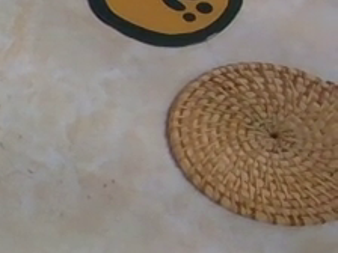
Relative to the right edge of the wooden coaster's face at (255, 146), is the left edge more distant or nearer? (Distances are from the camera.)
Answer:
nearer
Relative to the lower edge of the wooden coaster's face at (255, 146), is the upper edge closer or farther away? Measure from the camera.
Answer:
farther away
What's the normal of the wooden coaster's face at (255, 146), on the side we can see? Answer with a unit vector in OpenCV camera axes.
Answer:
x=0.37, y=-0.44, z=-0.82
